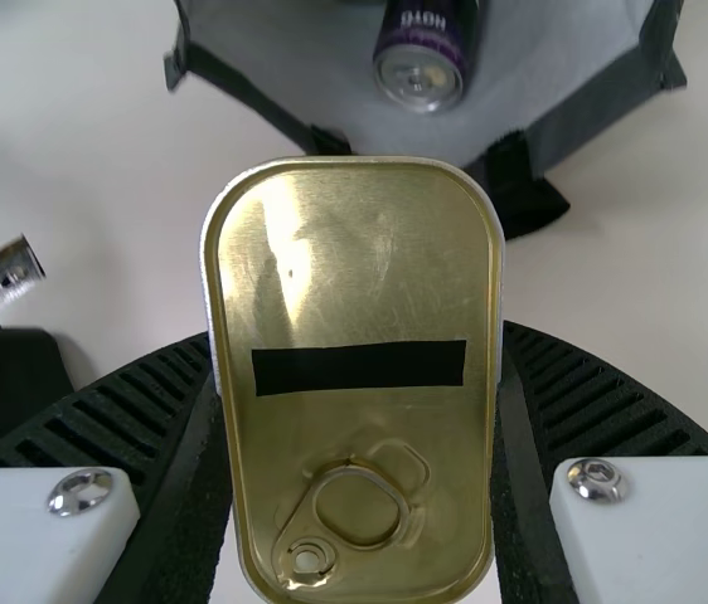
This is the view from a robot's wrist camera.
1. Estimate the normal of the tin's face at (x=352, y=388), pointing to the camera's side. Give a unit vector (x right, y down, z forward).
(-0.04, 0.13, -0.99)
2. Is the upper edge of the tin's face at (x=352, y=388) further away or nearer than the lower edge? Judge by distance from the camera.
nearer
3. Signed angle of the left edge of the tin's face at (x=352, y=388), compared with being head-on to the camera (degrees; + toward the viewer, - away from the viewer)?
-3
